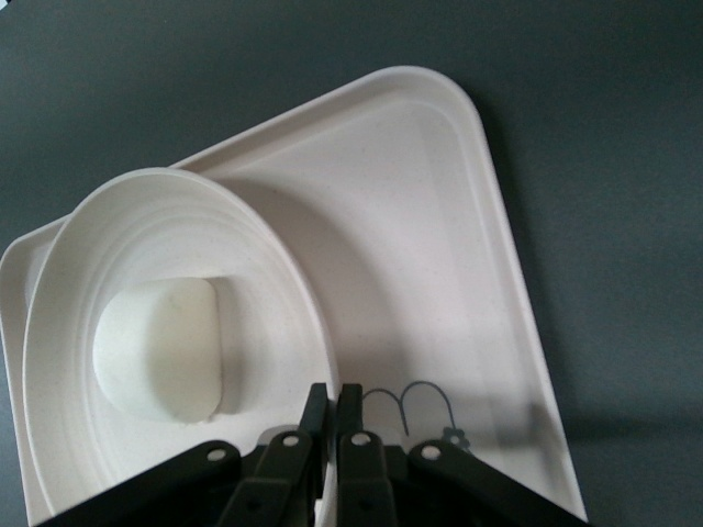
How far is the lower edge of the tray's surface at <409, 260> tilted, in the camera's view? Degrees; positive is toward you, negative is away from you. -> 2
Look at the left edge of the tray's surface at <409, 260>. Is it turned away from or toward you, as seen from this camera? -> away
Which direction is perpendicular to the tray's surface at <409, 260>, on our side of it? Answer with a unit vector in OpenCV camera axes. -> [-0.42, -0.02, -0.91]
